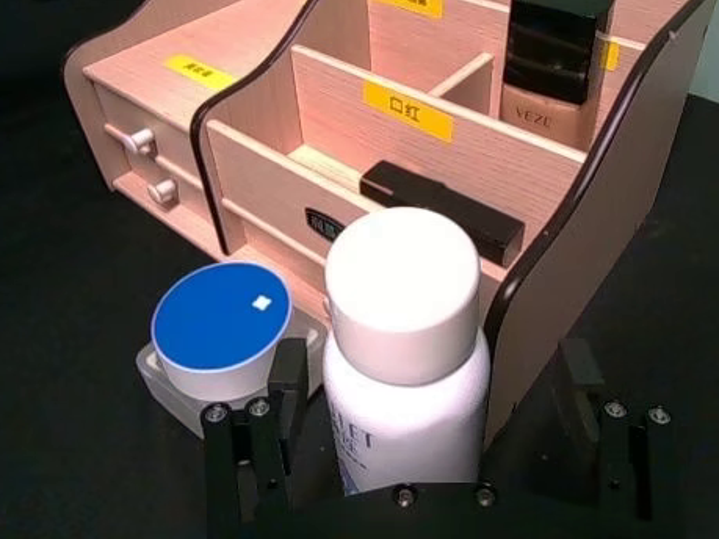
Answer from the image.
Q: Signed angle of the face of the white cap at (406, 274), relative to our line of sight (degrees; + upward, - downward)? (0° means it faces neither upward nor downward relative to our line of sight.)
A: 33
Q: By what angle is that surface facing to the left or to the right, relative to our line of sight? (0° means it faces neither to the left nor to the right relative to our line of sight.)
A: to the left by 4 degrees
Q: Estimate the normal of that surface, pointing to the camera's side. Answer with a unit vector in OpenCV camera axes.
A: (-0.11, -0.55, -0.83)
